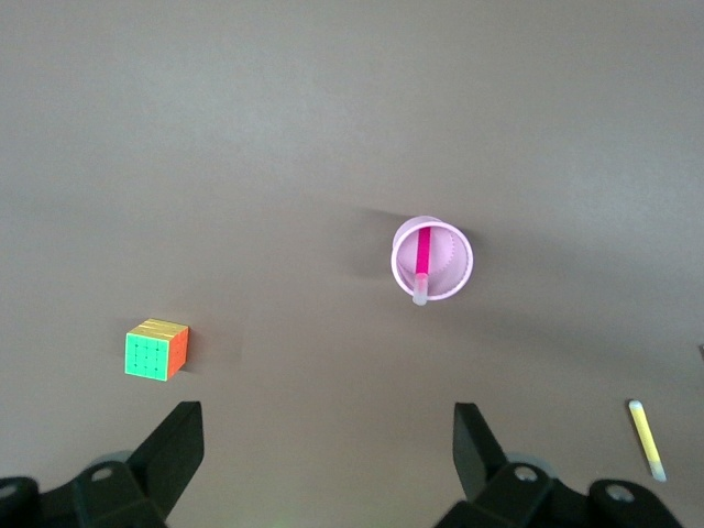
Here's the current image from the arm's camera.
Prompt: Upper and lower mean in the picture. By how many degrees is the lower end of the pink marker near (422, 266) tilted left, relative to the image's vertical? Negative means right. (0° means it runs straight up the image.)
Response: 4

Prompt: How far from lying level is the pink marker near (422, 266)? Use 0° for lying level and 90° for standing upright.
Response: 48°

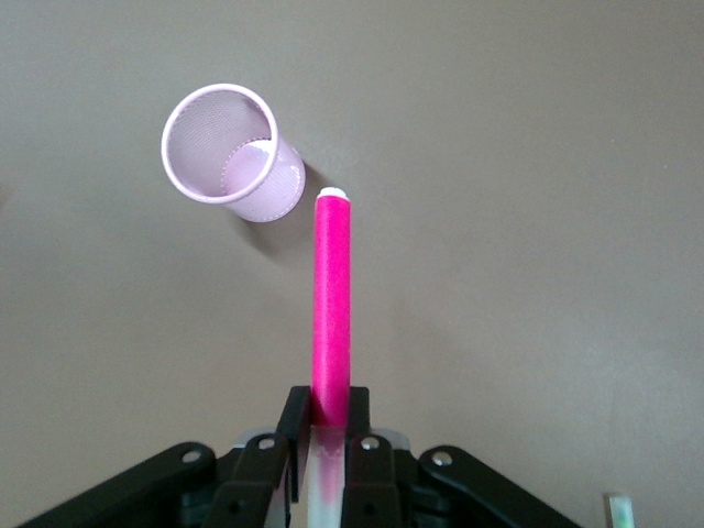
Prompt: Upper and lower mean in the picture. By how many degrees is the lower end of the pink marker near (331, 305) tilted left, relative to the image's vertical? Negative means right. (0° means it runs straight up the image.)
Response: 1

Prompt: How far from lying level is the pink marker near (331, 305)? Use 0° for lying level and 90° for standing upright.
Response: 16°

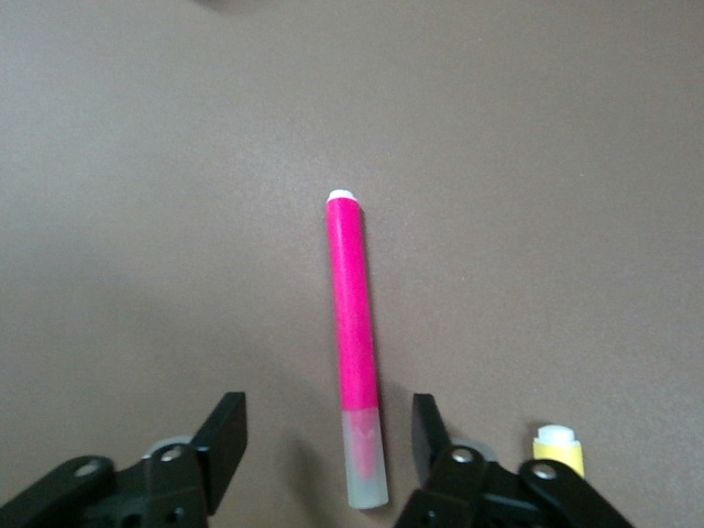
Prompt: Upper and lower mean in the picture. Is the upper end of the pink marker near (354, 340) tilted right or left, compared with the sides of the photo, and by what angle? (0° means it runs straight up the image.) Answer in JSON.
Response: {"direction": "left", "degrees": 5}

